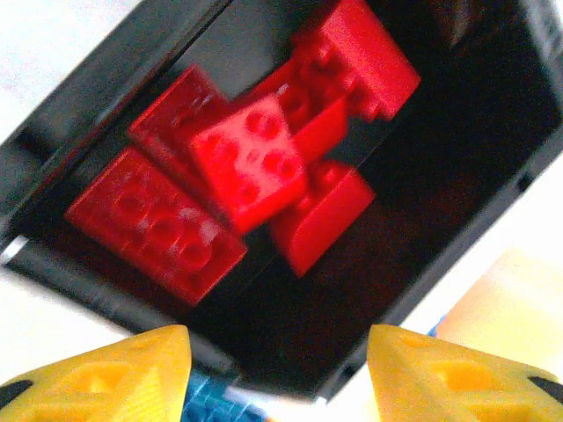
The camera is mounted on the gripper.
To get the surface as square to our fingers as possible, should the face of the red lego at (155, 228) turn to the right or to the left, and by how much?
Turn it 21° to the left
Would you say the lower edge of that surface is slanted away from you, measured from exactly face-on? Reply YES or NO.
YES
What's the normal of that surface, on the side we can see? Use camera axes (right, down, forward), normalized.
[0.38, 0.30, -0.88]
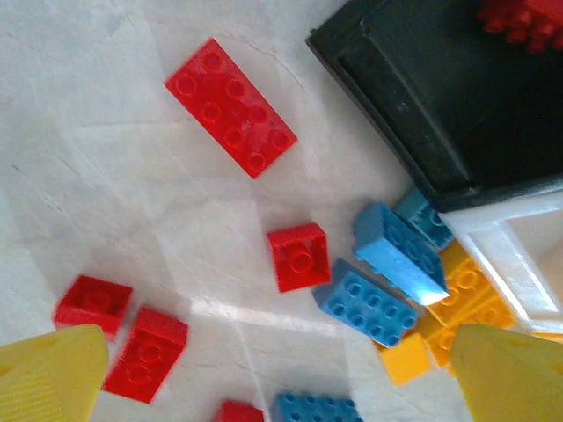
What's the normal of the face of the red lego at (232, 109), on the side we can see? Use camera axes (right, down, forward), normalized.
[0.15, 0.32, -0.94]
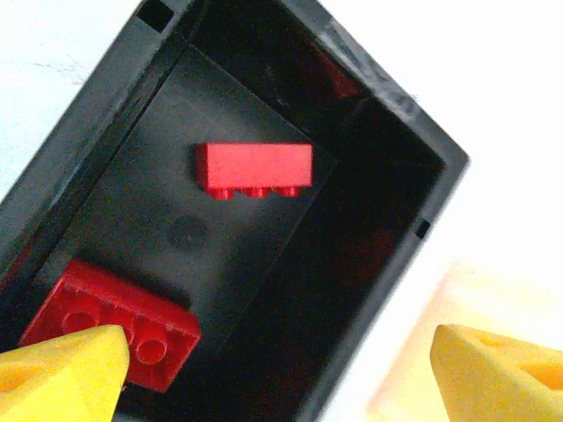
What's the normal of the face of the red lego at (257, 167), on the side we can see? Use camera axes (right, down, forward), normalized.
[0.37, 0.14, -0.92]
